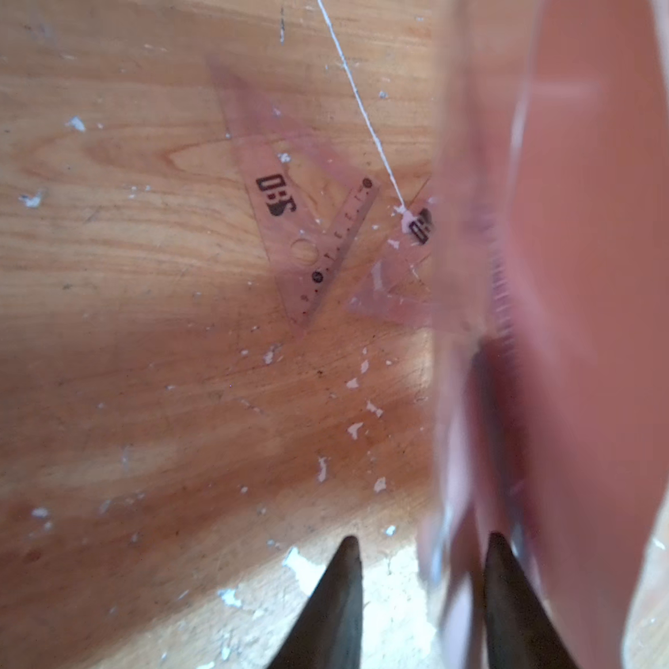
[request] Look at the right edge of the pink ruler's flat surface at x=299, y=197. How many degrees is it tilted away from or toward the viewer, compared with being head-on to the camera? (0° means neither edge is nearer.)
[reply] 15 degrees away from the viewer
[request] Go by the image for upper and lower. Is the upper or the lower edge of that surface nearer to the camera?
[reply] The lower edge
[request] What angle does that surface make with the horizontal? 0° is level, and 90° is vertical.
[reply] 0 degrees
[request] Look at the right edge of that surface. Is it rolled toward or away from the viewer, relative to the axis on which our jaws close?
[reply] Away from the viewer
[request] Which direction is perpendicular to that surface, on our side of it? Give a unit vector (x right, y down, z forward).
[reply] (0.28, -0.18, -0.94)
